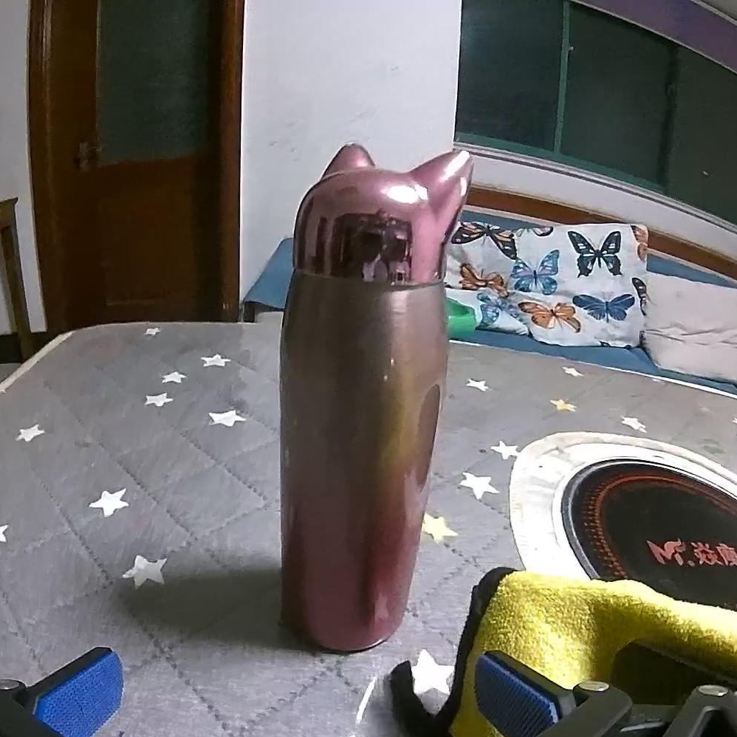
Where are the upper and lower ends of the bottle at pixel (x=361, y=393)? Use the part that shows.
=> (x=379, y=140) and (x=335, y=650)
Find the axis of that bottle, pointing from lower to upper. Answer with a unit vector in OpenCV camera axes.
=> (0.09, -0.95, -0.30)
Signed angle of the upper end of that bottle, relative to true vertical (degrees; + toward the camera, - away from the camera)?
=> -4
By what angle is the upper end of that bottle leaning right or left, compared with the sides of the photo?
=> 5 deg right
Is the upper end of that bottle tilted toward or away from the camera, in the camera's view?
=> toward the camera
